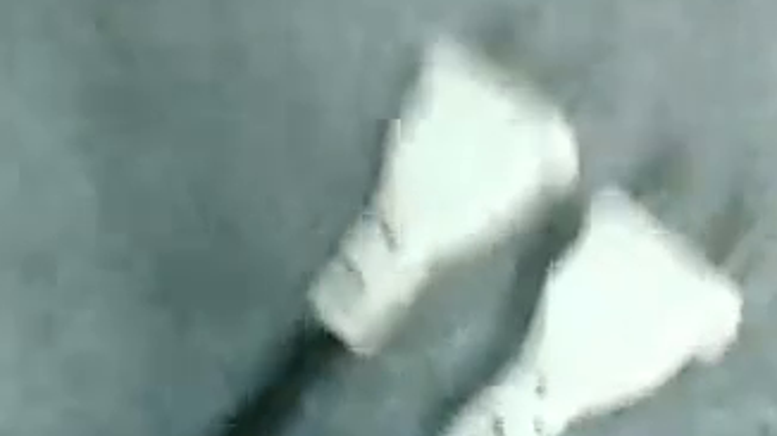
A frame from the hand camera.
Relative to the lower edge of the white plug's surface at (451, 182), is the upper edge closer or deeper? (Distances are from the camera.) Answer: Deeper
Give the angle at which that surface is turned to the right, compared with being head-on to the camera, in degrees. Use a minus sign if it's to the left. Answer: -7
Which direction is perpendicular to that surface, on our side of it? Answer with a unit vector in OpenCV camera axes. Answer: [-0.16, -0.47, -0.87]
